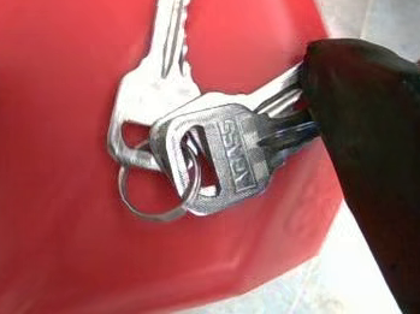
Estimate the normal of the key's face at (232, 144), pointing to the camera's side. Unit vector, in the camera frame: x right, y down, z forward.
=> x=0.18, y=0.02, z=-0.98
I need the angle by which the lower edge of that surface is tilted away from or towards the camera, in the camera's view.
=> 0 degrees
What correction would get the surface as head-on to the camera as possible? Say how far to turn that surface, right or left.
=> Turn it left by 13 degrees
